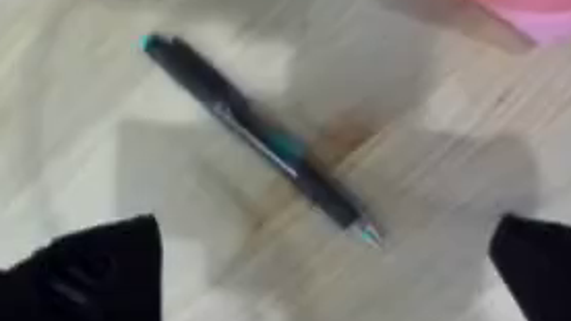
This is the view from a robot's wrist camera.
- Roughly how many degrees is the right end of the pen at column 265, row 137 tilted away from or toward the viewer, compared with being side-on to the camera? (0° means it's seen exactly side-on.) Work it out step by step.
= Ends: right column 382, row 244; left column 150, row 33
Axis, left to right (right, down, forward): x=0.73, y=0.67, z=0.11
Result: Away by 4 degrees.
